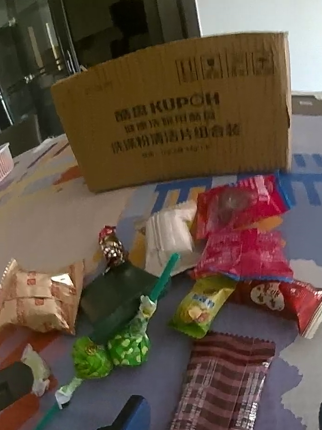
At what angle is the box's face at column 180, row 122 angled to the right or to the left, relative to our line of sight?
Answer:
left by 14°
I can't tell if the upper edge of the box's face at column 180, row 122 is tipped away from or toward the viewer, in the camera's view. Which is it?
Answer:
toward
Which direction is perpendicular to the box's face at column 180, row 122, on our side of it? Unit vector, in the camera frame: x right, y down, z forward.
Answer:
[-0.24, 0.62, -0.74]
